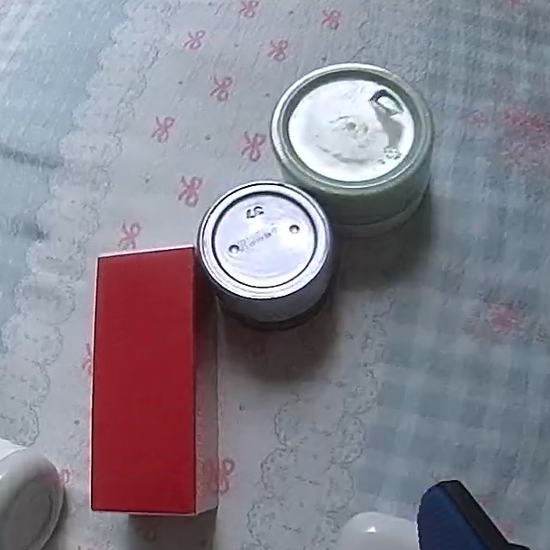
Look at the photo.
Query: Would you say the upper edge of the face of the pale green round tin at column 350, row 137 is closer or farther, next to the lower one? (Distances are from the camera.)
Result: farther
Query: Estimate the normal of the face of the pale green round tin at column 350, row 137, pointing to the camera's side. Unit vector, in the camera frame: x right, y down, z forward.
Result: (-0.17, -0.33, -0.93)
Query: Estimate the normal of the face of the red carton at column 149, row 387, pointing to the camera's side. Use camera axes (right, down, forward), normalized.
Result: (-0.10, -0.33, -0.94)
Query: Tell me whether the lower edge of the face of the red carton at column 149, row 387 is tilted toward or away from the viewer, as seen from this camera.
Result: toward the viewer
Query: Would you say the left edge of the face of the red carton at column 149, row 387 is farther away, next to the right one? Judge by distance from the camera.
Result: yes
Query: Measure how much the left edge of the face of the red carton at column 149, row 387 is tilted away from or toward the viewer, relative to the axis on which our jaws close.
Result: away from the viewer by 14 degrees
